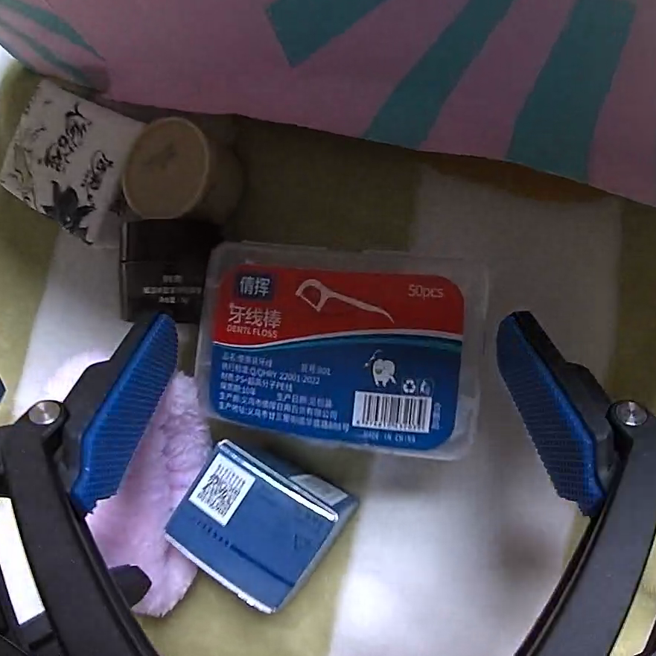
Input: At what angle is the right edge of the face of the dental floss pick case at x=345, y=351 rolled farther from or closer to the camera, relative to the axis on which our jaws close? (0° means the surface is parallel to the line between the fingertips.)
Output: closer by 14 degrees
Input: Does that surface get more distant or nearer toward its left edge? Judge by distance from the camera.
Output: more distant
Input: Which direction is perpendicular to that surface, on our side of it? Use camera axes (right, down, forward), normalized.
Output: (-0.26, -0.03, -0.97)
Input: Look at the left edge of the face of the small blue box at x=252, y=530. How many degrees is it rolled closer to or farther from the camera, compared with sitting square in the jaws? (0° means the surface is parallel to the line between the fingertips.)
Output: farther by 11 degrees
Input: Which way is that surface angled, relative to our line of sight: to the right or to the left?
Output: left
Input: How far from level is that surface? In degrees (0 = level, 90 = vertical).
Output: 11 degrees
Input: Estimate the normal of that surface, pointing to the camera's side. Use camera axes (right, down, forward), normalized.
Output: (-0.20, -0.25, -0.95)
